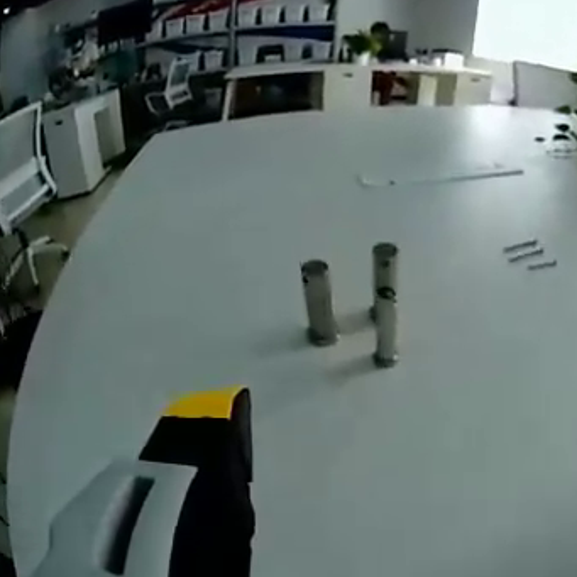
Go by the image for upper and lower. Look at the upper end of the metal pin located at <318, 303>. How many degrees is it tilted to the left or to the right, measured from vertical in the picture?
8° to the left
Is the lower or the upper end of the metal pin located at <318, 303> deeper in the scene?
the lower end
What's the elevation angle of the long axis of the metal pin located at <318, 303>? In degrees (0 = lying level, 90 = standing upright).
88°
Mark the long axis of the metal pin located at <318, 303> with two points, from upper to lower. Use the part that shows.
<313, 260> and <325, 345>
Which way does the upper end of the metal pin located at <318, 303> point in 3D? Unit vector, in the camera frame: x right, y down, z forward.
x=-0.14, y=-0.80, z=-0.59
